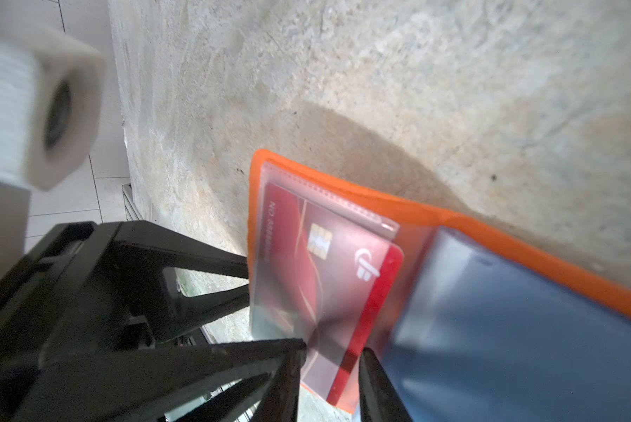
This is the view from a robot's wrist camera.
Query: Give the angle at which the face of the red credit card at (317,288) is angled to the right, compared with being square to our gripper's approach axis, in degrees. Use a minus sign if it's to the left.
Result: -30
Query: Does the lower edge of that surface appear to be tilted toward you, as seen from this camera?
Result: No.
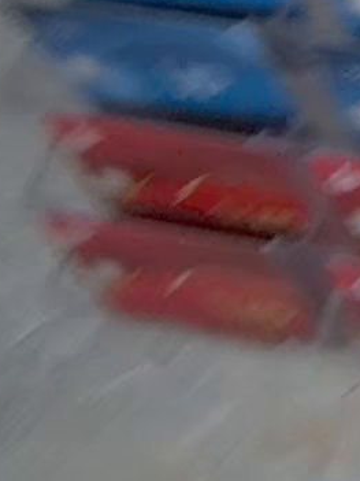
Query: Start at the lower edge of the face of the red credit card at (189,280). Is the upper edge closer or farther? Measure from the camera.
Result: Closer.
